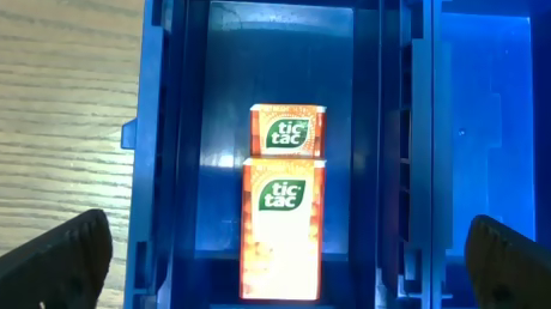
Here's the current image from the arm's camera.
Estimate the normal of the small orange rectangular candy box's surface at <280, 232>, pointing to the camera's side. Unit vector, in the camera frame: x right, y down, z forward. (0.03, 0.21, -0.98)
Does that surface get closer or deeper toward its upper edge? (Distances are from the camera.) Closer
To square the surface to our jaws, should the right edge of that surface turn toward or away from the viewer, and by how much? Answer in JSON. {"turn": "toward", "degrees": 6}
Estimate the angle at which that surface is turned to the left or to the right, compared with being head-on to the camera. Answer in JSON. {"direction": "right", "degrees": 3}
